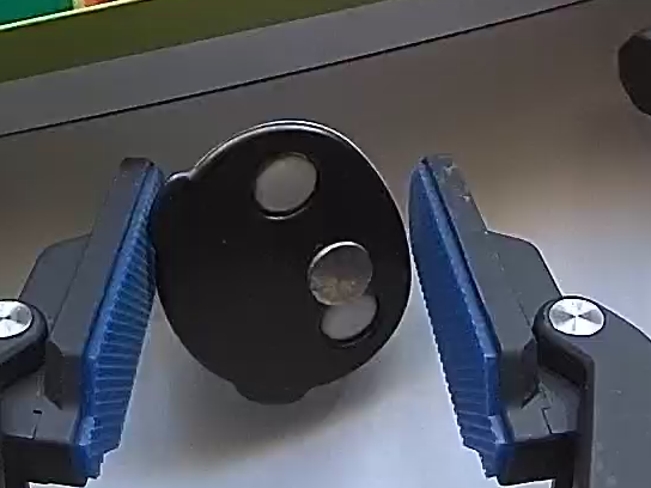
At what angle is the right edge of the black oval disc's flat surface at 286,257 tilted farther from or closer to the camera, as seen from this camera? 12 deg farther from the camera
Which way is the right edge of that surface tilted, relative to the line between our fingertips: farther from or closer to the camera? Farther from the camera
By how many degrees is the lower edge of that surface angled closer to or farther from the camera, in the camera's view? 18 deg farther from the camera
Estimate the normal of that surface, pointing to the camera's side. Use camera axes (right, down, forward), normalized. (0.25, 0.29, -0.93)
